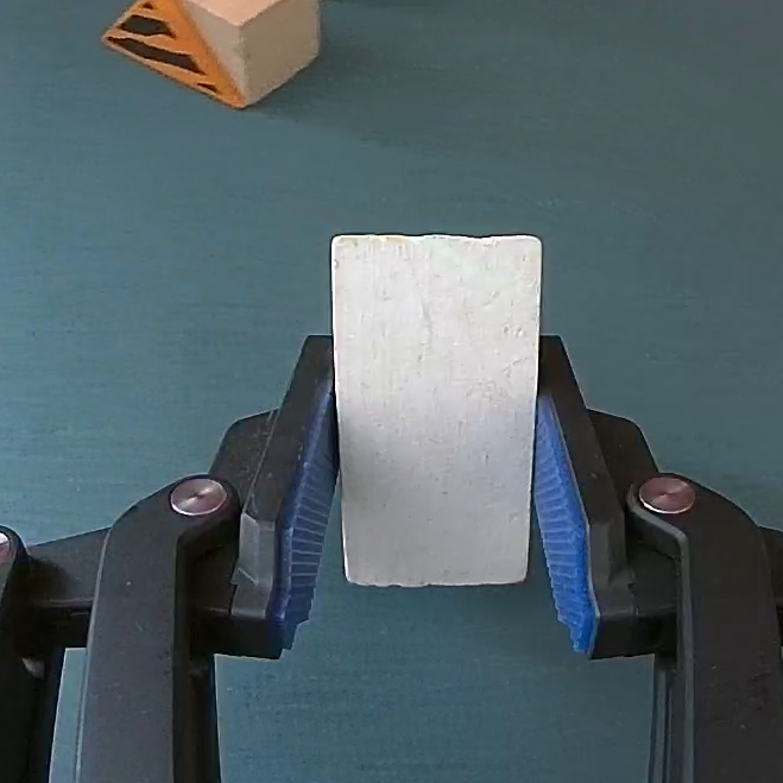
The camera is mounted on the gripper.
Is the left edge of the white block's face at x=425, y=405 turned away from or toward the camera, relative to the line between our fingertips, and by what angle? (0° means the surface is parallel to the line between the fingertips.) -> toward by 1°
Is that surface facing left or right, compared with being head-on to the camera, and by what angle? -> 0°
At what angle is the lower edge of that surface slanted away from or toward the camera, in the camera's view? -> away by 23°
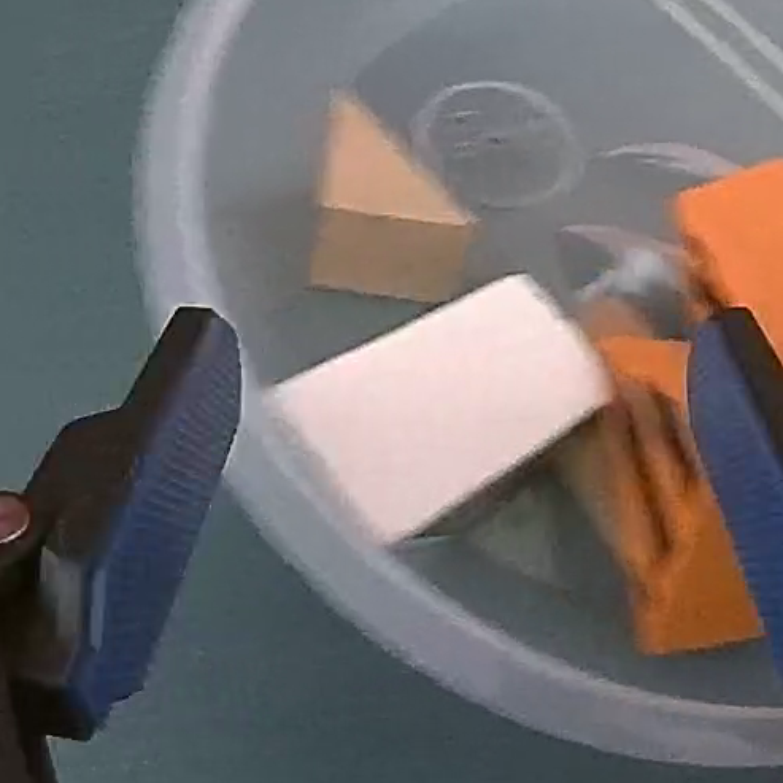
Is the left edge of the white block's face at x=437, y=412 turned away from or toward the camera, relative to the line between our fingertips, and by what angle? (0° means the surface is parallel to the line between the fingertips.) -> toward by 23°
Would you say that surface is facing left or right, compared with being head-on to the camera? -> right
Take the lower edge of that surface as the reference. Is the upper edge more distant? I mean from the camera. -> yes
